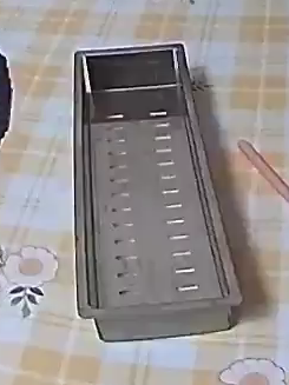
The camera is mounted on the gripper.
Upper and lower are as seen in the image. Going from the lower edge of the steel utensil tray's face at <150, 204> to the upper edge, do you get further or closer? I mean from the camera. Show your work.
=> Normal (right, down, forward): [-0.10, -0.69, -0.71]
Result: further
